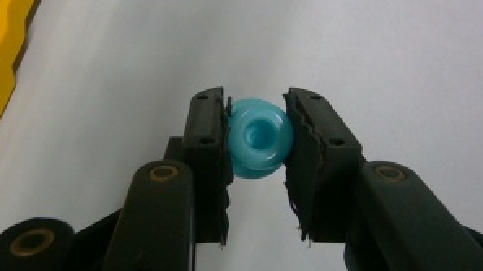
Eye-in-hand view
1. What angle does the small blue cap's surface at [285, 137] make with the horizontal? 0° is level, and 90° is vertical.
8 degrees
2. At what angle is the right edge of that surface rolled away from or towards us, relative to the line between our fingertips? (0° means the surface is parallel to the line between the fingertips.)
away by 2 degrees
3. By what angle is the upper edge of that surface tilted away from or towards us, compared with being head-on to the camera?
away by 4 degrees
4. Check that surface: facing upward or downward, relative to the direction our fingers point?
up
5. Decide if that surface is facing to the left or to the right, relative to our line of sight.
right
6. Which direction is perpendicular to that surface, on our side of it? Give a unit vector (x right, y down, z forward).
[0.08, -0.07, -0.99]
